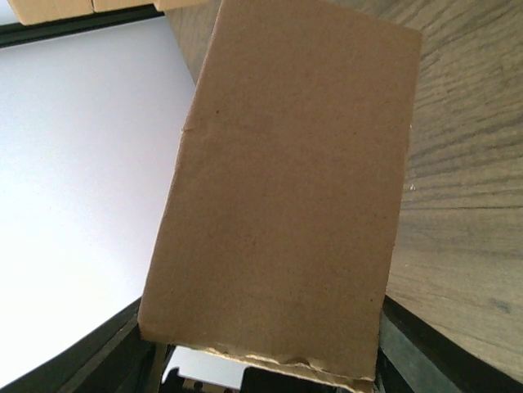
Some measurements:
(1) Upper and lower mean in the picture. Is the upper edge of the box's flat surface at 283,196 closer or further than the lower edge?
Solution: Further.
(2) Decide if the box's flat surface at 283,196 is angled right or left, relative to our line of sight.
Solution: Right.
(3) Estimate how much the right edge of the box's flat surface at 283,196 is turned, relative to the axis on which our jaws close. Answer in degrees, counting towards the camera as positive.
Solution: -5
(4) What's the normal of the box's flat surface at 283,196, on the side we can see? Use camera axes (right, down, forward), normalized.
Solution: x=0.08, y=-0.18, z=-0.98
